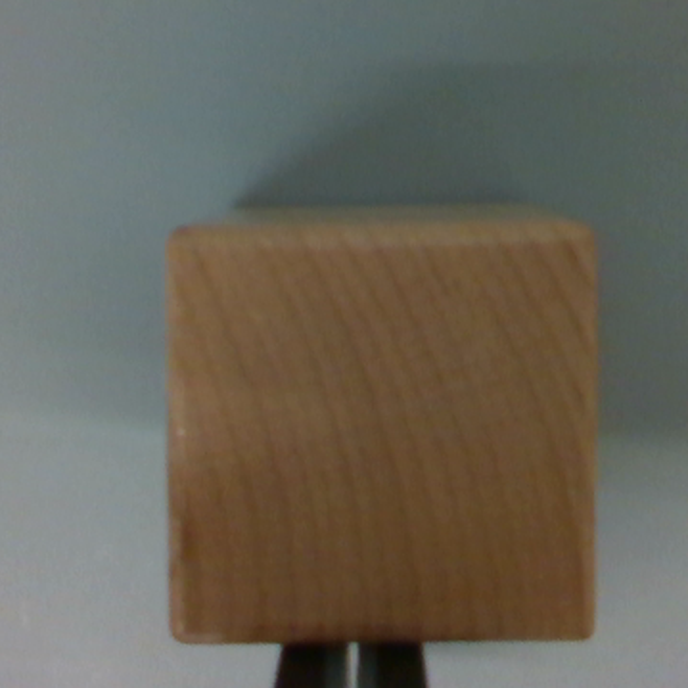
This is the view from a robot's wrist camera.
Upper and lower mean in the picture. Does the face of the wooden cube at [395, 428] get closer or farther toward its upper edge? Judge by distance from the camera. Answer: Closer.
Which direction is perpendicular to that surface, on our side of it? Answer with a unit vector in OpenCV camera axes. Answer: [-0.02, 0.16, -0.99]
